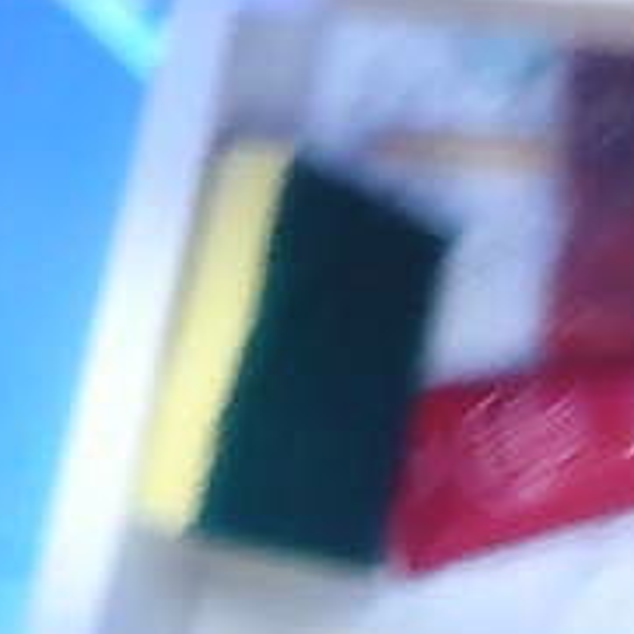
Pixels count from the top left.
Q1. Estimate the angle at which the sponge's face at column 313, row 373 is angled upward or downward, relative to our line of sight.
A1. 5° downward.

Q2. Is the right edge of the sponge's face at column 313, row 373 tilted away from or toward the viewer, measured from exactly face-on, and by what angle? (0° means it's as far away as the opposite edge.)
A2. 46° away from the viewer.

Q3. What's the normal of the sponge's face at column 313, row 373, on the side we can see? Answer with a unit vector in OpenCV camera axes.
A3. x=0.71, y=0.04, z=-0.70

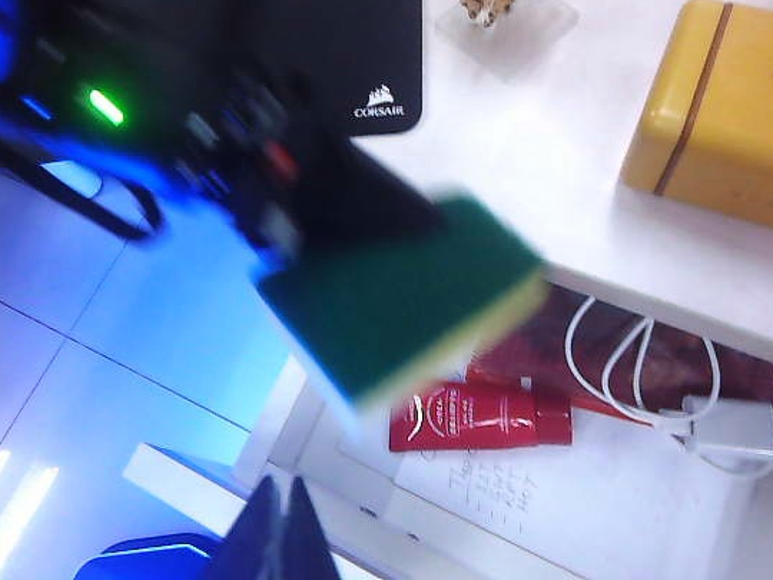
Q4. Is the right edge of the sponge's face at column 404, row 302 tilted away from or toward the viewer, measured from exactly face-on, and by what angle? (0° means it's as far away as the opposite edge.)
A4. 9° away from the viewer.

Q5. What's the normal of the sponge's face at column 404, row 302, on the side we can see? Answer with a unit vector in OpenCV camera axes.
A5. x=0.12, y=-0.49, z=-0.86

